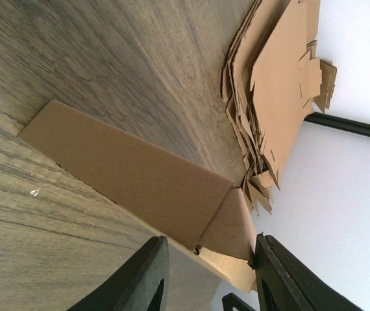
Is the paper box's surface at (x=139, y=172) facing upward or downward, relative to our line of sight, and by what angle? Up by 30°.
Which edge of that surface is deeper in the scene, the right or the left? Left.
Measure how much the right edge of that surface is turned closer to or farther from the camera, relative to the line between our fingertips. Closer by 12°.
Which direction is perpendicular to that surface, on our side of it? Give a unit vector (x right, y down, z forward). (-0.30, -0.50, -0.81)
